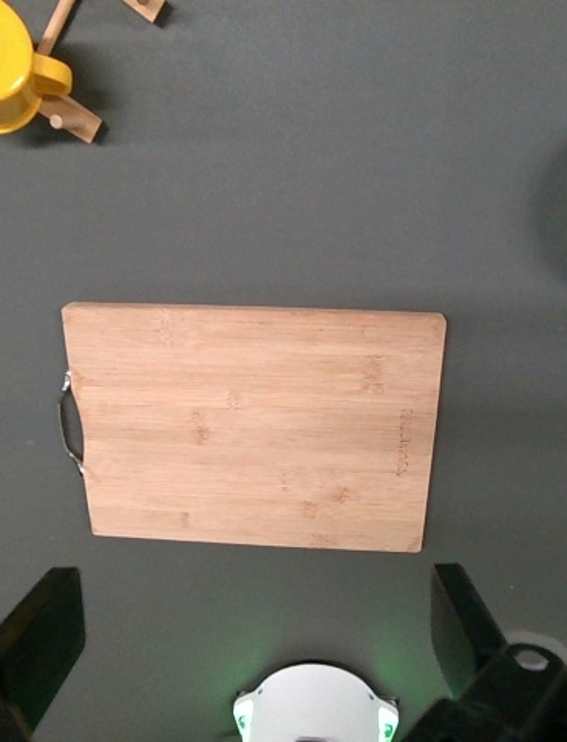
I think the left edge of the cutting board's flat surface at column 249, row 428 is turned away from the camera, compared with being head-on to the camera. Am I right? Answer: Yes.
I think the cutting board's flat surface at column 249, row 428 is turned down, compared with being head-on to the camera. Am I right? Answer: Yes.
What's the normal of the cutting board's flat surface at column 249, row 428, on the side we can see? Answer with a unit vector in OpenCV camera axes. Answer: (-0.09, 0.35, -0.93)
